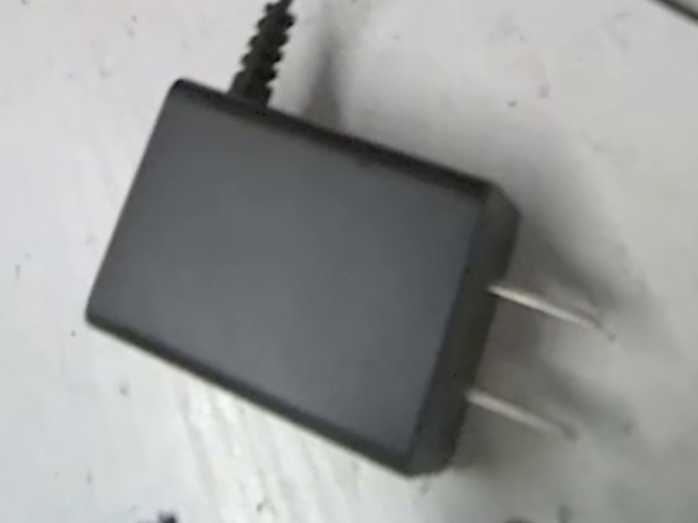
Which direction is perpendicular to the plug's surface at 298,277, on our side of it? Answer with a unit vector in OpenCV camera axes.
(-0.35, -0.09, -0.93)
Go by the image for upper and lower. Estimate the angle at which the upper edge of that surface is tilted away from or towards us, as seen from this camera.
away by 5 degrees
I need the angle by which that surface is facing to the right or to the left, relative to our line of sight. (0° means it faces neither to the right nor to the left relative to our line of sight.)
left by 23 degrees
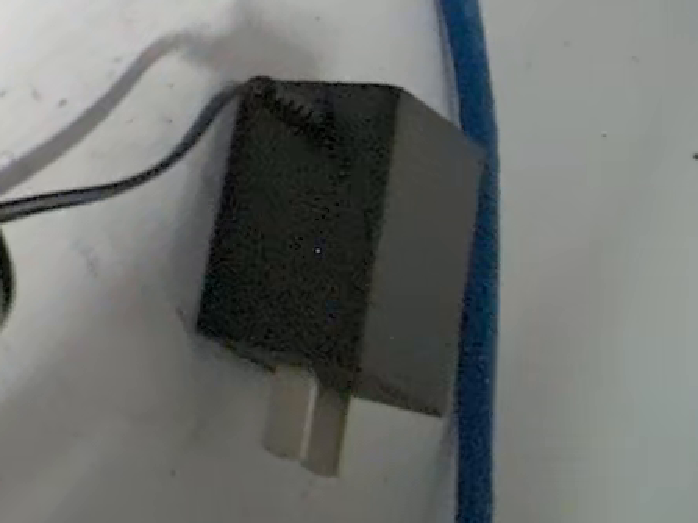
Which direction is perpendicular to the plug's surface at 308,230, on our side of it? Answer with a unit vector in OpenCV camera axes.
(-0.37, -0.18, -0.91)
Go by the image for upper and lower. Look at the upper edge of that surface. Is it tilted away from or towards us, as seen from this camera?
away
